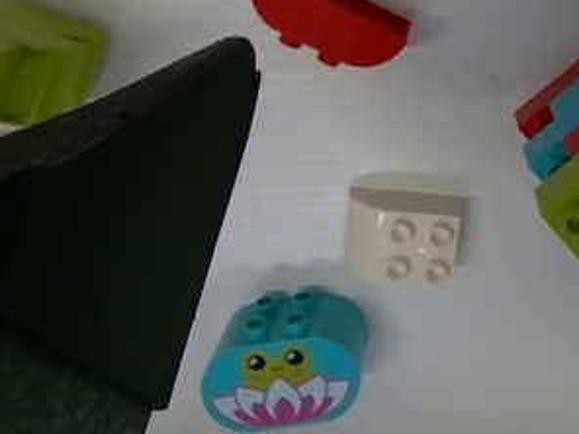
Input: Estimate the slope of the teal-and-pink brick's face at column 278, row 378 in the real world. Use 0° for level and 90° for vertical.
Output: 2 degrees.
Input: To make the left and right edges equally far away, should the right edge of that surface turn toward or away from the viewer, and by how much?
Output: Turn it 12 degrees away from the viewer.
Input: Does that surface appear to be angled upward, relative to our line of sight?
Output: No.
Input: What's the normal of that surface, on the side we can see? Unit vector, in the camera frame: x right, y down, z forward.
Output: [-0.18, 0.41, -0.90]
